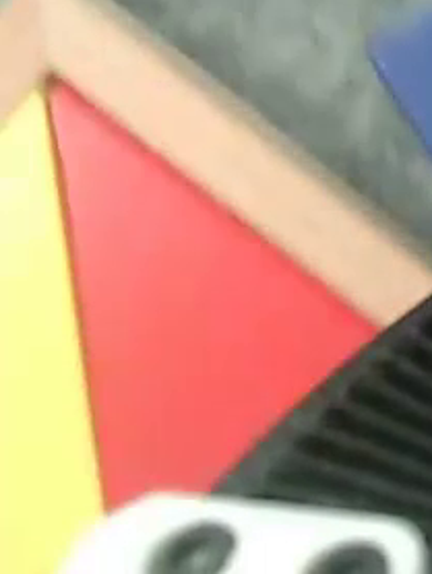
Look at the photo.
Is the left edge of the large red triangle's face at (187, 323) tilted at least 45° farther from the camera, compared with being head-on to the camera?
Nope
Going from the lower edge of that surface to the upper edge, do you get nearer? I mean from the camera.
Yep
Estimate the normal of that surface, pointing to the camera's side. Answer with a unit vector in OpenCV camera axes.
(-0.35, 0.26, -0.90)
